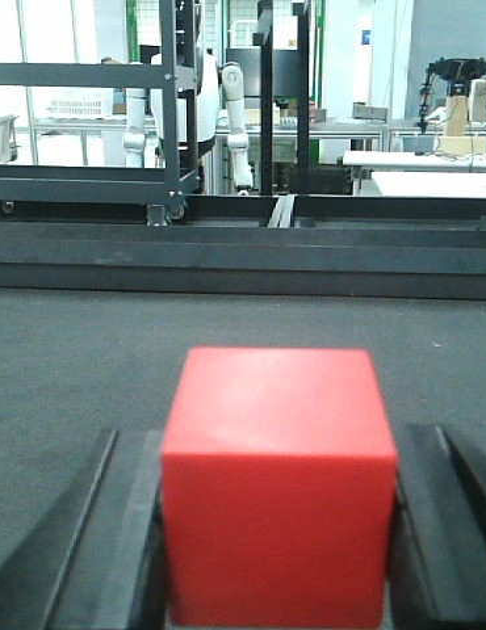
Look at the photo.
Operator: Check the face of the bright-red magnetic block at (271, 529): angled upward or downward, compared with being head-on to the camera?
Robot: Down
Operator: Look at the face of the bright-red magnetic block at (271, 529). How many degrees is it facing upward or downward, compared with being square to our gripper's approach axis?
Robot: 0 degrees
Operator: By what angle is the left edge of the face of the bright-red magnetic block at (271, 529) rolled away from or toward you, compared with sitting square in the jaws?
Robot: Away by 1 degree
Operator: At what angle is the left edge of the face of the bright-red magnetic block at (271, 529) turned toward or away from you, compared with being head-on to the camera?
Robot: Away by 1 degree
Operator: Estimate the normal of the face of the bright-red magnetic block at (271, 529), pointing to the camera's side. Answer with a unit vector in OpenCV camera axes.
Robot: (-0.05, 0.39, -0.92)
